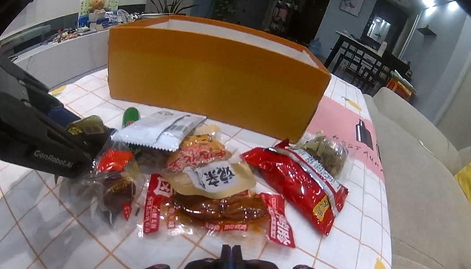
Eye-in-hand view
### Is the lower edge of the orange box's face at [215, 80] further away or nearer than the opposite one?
Further away.

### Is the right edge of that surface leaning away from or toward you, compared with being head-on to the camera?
Toward.

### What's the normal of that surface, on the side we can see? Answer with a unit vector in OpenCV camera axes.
(-0.13, 0.53, -0.84)

